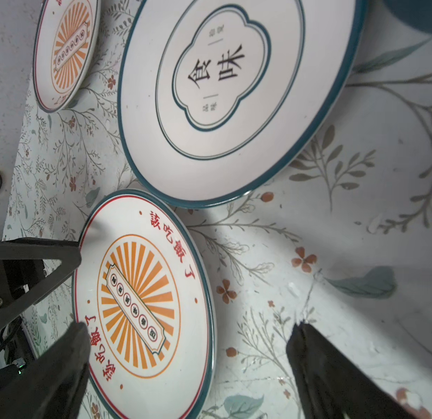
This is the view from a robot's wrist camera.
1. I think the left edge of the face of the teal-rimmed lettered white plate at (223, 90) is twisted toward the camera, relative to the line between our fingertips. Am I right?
no
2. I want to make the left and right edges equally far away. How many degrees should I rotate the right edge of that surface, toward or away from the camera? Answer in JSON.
{"turn": "away", "degrees": 34}
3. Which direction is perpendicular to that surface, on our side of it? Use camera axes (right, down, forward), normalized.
(-0.53, -0.05, -0.85)
